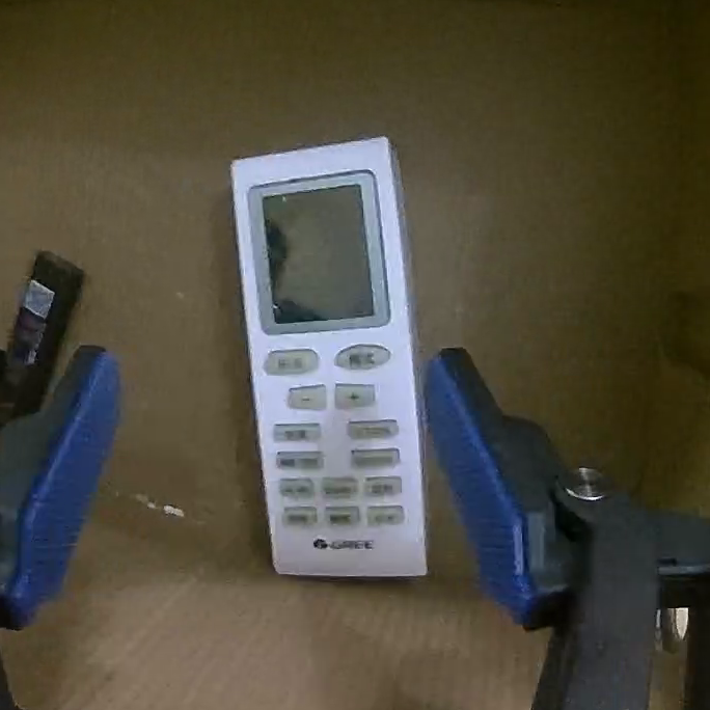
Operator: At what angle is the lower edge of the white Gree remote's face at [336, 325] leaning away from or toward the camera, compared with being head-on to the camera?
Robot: Away by 6°
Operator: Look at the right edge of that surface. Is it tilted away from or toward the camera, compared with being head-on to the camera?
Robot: Toward
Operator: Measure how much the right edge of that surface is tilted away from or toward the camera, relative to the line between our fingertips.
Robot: Toward by 18°
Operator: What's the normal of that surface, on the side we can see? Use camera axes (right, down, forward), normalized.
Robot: [-0.18, 0.15, -0.97]
